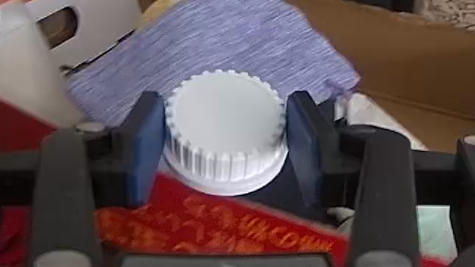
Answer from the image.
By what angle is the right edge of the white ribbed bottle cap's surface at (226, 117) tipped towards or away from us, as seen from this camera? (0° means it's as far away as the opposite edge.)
5 degrees away
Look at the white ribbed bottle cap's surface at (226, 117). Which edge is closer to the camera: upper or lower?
lower
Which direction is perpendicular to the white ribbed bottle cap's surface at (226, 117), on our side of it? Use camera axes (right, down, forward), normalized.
(0.07, -0.68, -0.73)
